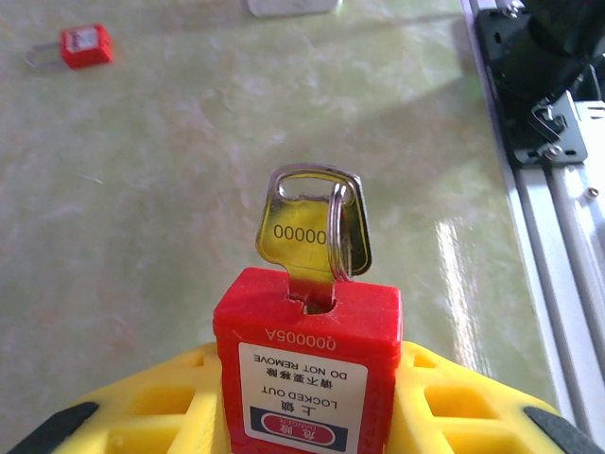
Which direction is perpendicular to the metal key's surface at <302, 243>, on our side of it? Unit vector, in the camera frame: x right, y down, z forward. [-0.32, 0.12, -0.94]
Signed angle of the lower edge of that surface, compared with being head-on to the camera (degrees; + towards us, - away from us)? -10
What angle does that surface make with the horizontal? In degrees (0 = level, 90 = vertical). 31°
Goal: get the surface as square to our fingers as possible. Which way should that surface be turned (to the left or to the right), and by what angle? turn it 19° right
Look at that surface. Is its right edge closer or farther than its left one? closer
